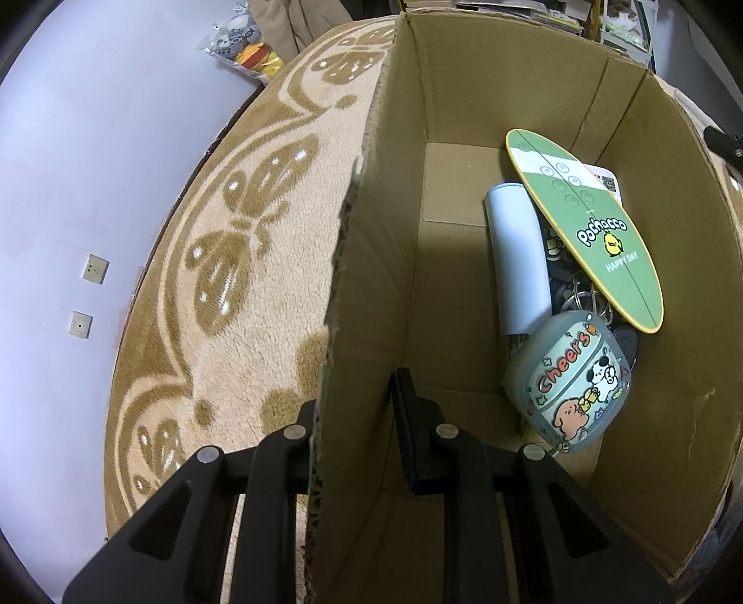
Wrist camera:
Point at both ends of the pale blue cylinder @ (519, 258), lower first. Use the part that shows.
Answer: (524, 335) and (508, 183)
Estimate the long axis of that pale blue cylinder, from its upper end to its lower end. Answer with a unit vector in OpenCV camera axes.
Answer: [-0.02, 0.99, -0.13]
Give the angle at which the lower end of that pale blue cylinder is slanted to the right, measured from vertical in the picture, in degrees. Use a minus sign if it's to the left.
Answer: 6
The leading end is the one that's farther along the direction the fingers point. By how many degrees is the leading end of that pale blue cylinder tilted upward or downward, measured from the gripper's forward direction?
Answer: up by 67 degrees
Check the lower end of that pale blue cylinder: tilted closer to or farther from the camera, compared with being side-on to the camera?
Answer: closer
